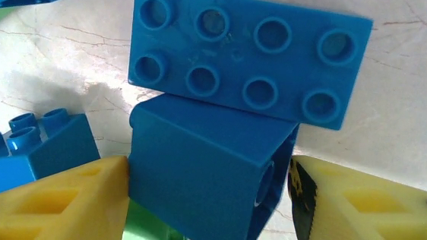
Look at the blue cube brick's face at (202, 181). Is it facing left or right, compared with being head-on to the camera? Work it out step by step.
Normal (right, down, forward): (-0.45, 0.34, -0.83)
Result: left
